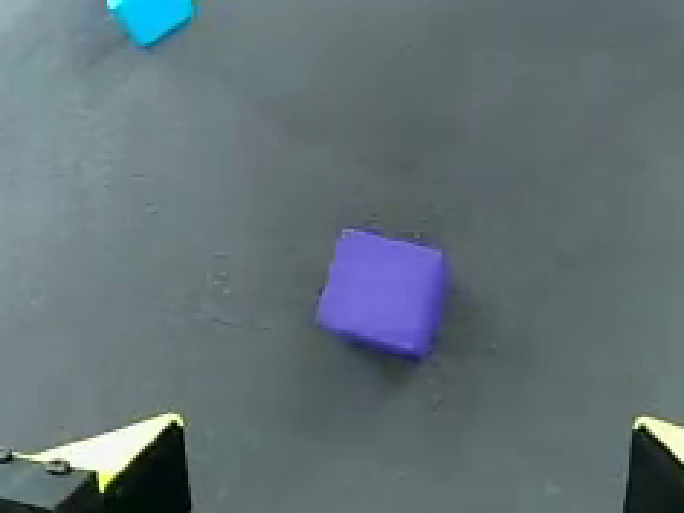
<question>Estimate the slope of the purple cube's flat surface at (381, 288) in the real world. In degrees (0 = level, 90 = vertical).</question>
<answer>1°.</answer>
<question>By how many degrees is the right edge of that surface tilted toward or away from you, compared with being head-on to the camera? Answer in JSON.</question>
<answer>{"direction": "toward", "degrees": 8}</answer>
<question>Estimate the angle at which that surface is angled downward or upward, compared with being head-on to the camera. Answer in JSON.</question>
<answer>{"direction": "up", "degrees": 13}</answer>
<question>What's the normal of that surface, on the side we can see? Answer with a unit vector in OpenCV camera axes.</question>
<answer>[-0.19, -0.27, -0.94]</answer>
